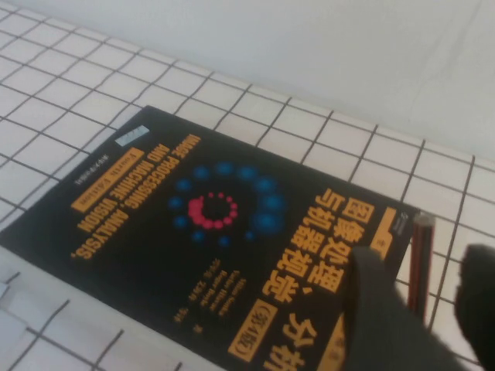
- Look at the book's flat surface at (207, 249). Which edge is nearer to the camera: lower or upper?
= lower
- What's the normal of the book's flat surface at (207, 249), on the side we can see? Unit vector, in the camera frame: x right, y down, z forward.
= (0.04, -0.68, -0.73)
